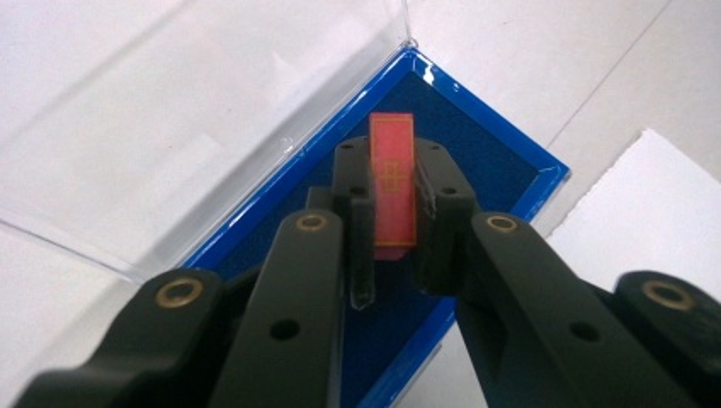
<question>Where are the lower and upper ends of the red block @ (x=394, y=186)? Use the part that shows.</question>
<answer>(x=400, y=259) and (x=387, y=112)</answer>
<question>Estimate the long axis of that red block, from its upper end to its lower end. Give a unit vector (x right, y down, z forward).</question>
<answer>x=0.07, y=0.99, z=-0.15</answer>
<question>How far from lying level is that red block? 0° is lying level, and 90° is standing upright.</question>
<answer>6 degrees</answer>
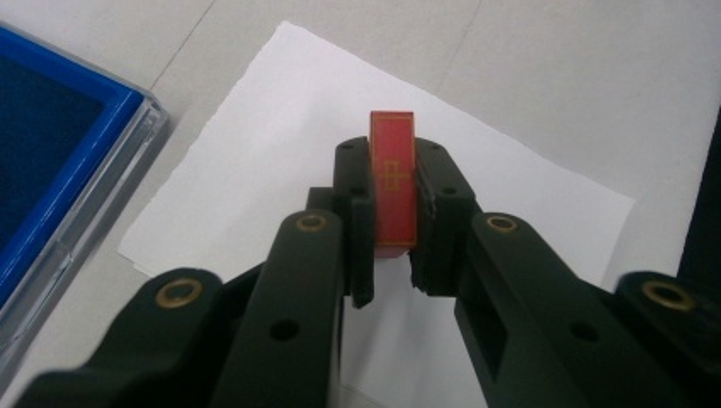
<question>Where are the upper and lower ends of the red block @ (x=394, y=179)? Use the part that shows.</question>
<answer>(x=389, y=109) and (x=400, y=248)</answer>
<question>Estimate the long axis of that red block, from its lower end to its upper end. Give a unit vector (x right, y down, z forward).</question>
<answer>x=-0.08, y=-1.00, z=-0.01</answer>
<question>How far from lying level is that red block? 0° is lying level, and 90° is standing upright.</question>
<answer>12 degrees</answer>
